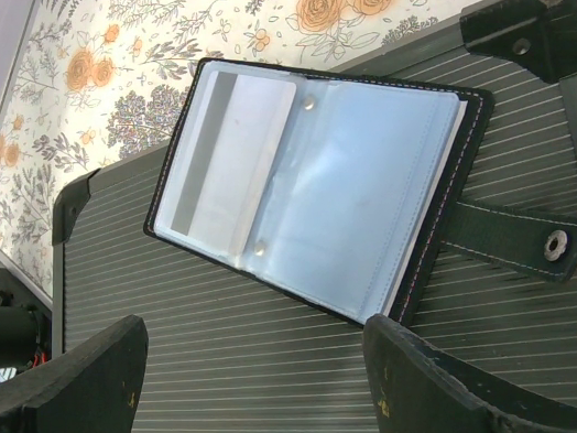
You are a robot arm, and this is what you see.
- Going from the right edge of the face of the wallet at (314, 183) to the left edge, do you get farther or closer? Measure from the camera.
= farther
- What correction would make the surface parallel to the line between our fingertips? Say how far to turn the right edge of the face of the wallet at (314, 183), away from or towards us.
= turn it away from us by 31°
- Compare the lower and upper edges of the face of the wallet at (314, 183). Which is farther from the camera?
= upper
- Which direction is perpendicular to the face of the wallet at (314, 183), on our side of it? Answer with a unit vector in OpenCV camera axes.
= [-0.47, -0.17, -0.87]
